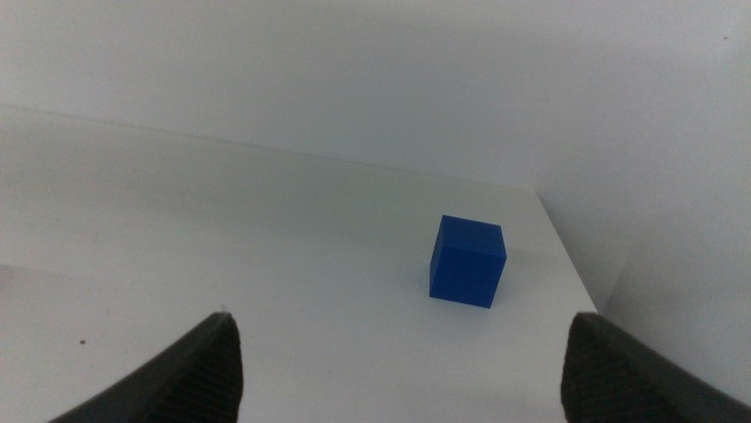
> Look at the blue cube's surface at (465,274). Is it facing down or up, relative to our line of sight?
down
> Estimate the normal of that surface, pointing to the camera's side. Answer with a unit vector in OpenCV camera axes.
(-0.17, 0.63, -0.76)
